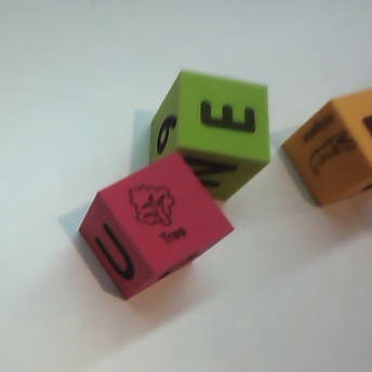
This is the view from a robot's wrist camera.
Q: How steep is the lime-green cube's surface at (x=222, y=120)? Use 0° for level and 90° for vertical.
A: 1°
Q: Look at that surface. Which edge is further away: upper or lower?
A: upper
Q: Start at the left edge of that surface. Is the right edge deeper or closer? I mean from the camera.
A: deeper
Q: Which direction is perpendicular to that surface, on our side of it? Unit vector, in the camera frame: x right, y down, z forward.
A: x=0.38, y=-0.45, z=-0.81
